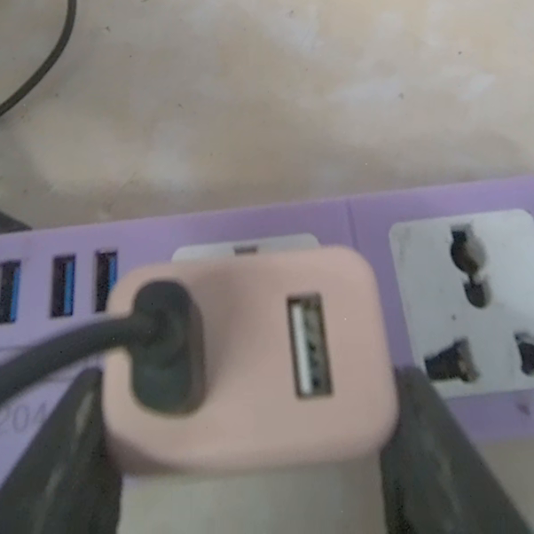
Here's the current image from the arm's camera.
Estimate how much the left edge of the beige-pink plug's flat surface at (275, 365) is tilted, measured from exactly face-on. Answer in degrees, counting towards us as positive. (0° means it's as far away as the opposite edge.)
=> 2
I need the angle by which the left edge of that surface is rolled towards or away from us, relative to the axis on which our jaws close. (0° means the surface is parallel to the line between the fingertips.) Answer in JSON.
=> {"direction": "none", "degrees": 0}
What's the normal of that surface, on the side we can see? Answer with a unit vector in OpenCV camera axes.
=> [0.03, -0.14, -0.99]
